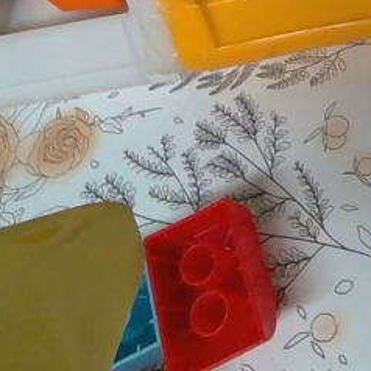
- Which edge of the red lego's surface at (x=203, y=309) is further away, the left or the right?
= The left edge
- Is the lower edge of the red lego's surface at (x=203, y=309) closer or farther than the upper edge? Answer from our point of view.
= Closer
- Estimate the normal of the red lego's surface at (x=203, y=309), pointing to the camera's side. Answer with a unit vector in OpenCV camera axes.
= x=-0.45, y=-0.34, z=-0.83
